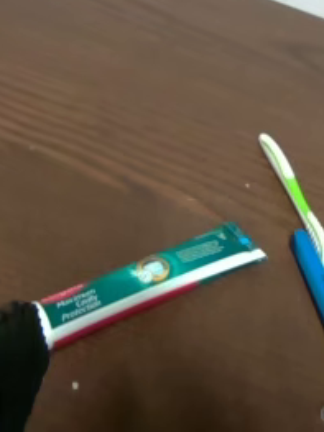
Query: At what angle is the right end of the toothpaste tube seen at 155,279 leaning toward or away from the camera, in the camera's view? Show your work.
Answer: Ends: right 256,234; left 42,330
Axis, left to right (right, down, forward): x=0.80, y=-0.27, z=0.54
Result: 31 degrees away.
